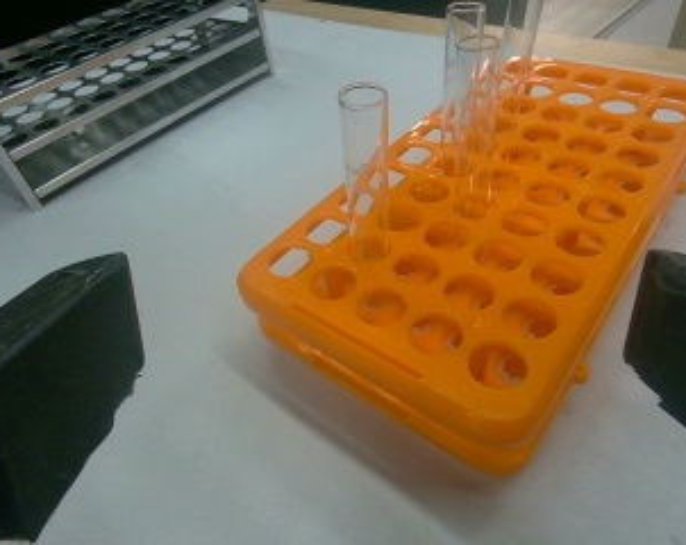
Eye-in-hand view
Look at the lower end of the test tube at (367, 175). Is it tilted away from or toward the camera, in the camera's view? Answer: Away from the camera.
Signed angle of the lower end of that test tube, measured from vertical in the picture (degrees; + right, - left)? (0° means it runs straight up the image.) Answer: 1
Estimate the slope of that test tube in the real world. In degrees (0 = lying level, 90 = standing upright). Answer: 83°.
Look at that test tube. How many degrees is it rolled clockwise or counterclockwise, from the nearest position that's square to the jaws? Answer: 3° counterclockwise.
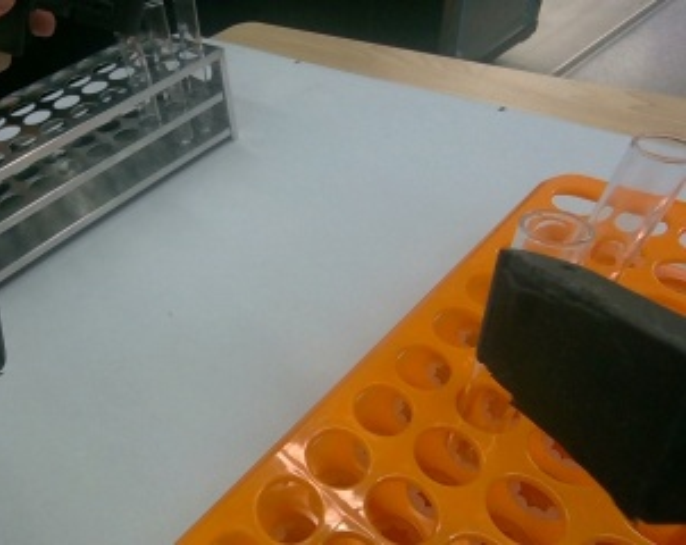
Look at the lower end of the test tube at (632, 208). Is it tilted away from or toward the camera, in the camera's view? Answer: Away from the camera.
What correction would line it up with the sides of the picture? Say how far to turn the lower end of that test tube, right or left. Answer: Turn it 24° right.
